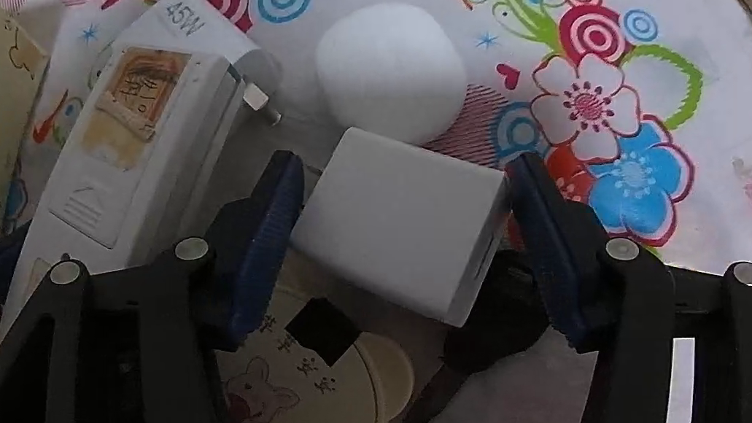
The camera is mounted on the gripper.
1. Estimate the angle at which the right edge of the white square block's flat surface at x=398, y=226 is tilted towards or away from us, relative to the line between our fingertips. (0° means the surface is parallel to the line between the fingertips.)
13 degrees towards
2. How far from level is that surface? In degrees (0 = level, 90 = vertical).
7 degrees
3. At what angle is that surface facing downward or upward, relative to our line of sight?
12 degrees up
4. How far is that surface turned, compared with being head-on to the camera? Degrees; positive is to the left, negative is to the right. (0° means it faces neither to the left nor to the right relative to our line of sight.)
14
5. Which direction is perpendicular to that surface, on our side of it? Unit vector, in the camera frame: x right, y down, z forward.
[-0.27, -0.23, -0.93]
